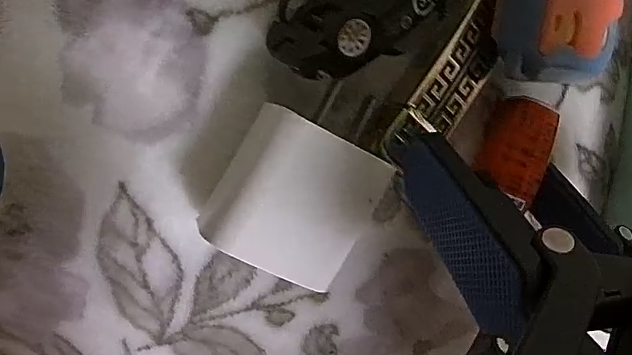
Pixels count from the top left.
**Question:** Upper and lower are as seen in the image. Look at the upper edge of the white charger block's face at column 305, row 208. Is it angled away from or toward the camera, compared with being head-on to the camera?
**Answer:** Toward.

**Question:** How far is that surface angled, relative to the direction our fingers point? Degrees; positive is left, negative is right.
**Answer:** -4

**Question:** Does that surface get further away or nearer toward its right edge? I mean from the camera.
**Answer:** Further away.

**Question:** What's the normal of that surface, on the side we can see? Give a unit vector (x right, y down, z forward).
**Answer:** (0.31, 0.20, -0.93)

